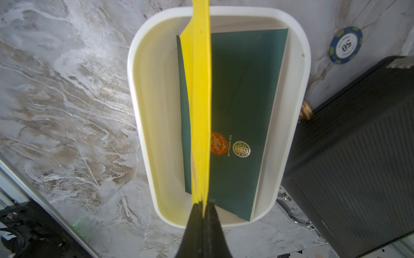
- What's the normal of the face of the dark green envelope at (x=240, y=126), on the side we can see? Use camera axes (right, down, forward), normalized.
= (-0.35, 0.40, -0.85)
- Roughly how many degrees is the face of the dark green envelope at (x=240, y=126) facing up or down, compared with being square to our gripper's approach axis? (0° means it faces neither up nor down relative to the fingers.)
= 1° up.
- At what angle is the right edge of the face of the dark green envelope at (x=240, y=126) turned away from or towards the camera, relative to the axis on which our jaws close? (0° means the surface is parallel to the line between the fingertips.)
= 21° towards.
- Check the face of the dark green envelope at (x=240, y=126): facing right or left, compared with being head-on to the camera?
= Left.
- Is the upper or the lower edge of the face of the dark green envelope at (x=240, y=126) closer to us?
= Upper.
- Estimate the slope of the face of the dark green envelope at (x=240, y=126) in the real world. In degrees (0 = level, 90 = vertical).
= 25°.
